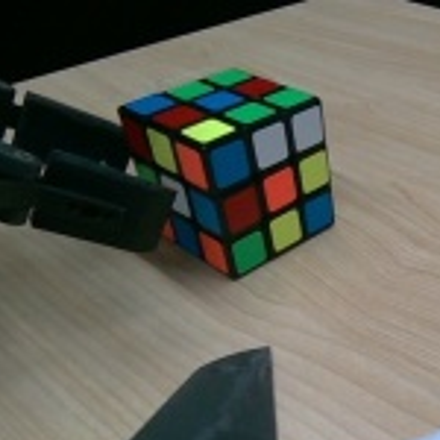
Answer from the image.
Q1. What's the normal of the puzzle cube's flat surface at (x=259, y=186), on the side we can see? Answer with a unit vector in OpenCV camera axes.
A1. x=0.56, y=0.31, z=-0.77

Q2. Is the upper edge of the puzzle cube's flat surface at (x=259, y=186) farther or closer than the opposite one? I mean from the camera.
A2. Closer

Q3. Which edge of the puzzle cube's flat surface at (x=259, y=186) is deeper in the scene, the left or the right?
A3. Right

